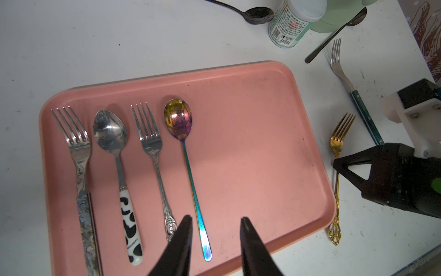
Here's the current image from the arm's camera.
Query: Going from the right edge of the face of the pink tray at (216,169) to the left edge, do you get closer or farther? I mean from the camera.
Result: Closer.
